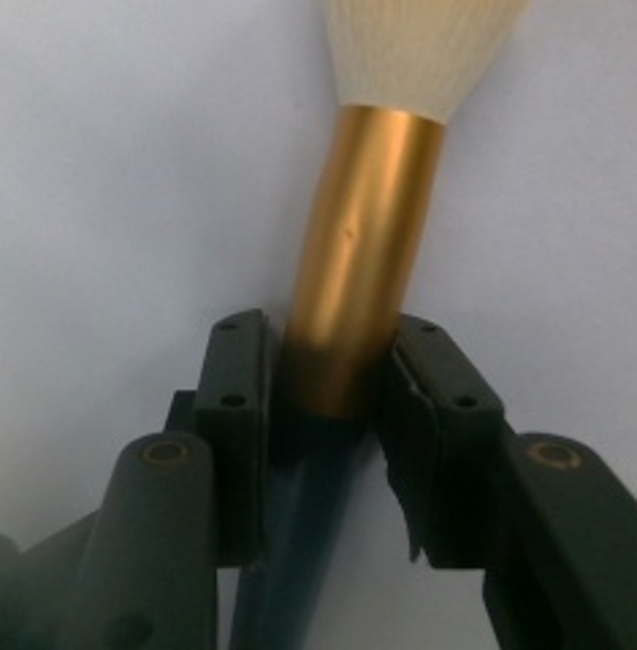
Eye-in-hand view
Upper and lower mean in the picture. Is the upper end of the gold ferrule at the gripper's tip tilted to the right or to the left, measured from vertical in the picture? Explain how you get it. Ends: upper column 392, row 109; lower column 322, row 416
Result: Right.
